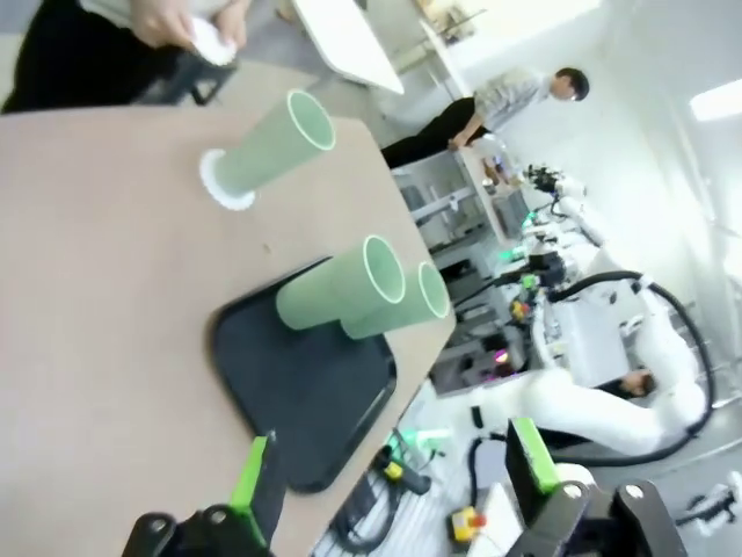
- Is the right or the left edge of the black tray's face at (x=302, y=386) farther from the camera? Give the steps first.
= Normal (right, down, forward): [0.81, -0.34, -0.48]
Result: right
